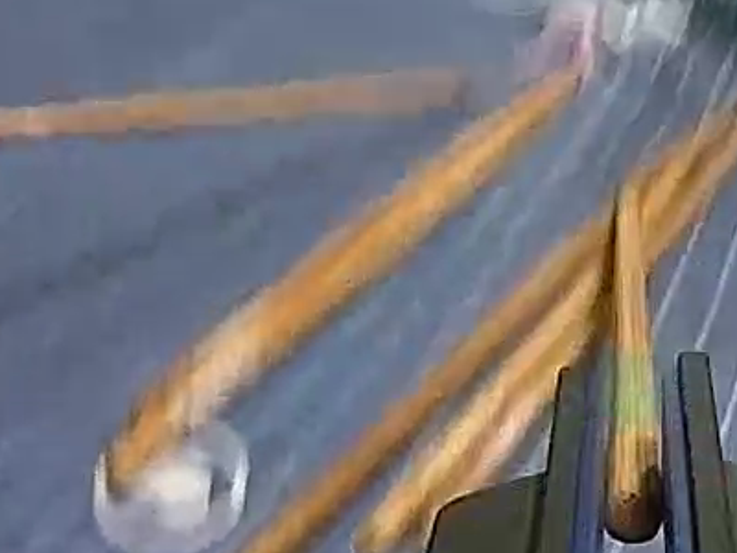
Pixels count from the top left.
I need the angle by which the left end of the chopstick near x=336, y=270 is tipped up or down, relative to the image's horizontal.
40 deg down

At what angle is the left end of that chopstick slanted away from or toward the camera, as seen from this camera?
45 deg toward the camera

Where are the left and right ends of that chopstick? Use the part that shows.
x=95, y=473 and x=581, y=68

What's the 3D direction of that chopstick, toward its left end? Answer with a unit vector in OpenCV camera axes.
[-0.57, 0.49, -0.66]

